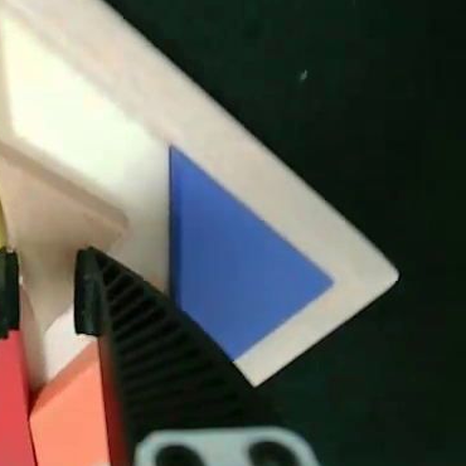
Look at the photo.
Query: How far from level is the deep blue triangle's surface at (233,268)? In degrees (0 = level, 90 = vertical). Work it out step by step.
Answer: Normal (right, down, forward): (0.22, 0.51, -0.83)
Up: (0.23, 0.54, -0.81)
Result: 2 degrees
